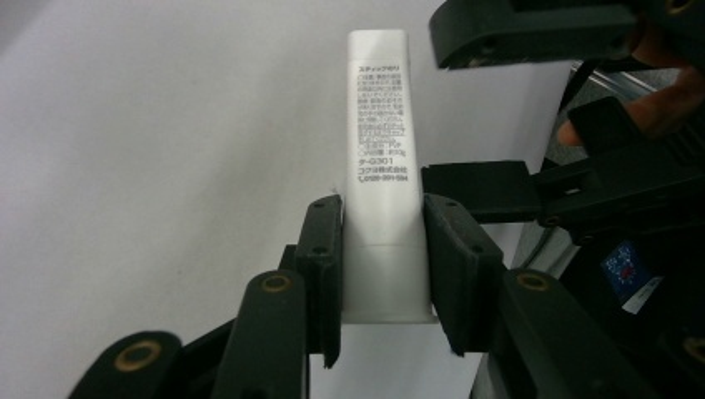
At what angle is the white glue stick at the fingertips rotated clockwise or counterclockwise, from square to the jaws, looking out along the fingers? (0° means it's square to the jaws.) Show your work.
Ends: upper (374, 30); lower (391, 323)
Axis, lower to upper (right, down, forward): x=-0.03, y=-0.95, z=0.31
Fingers: x=0.00, y=-0.30, z=0.95
Result: 2° CCW

